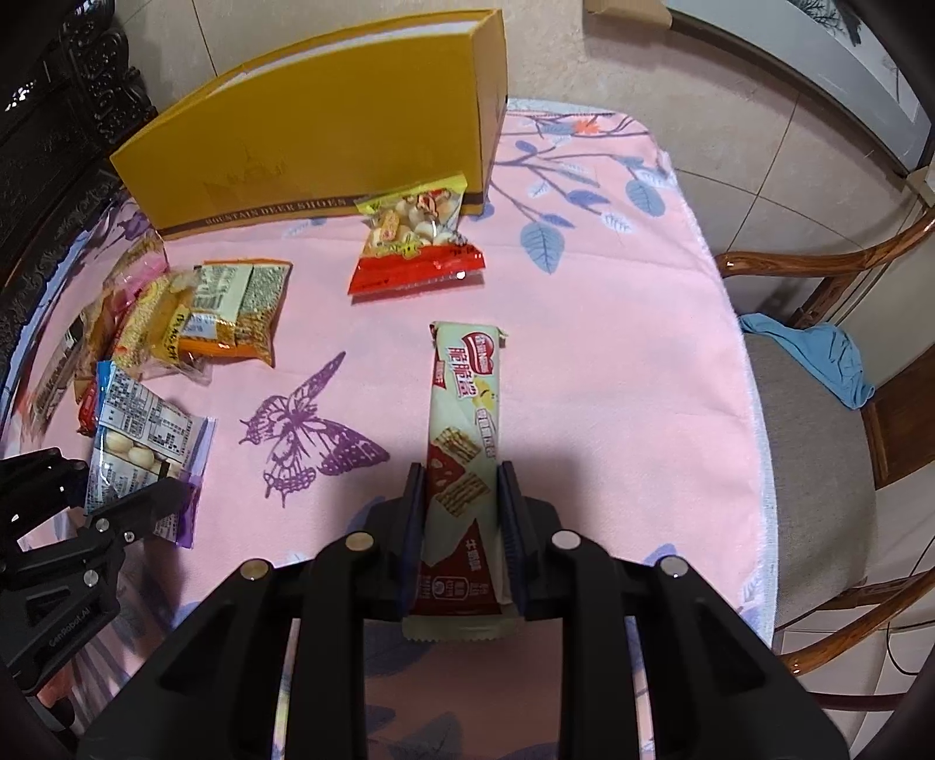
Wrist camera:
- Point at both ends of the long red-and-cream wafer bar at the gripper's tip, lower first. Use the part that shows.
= column 458, row 642 and column 467, row 322
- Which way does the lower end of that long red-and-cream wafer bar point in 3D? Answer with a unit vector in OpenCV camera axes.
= x=-0.02, y=0.91, z=-0.40
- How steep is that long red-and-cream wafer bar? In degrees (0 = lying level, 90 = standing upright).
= 3°
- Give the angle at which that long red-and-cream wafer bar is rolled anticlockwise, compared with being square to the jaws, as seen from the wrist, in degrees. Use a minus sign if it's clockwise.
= -2
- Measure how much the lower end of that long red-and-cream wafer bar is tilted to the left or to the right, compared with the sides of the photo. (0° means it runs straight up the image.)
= 2° to the left
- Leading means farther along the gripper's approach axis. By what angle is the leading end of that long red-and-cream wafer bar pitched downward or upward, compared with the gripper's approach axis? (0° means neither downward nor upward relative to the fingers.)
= 52° upward
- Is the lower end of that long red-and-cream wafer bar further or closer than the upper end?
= closer
